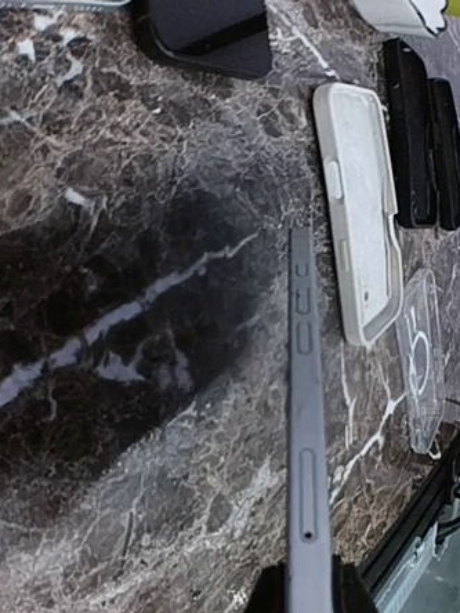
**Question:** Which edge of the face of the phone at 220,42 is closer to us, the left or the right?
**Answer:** left

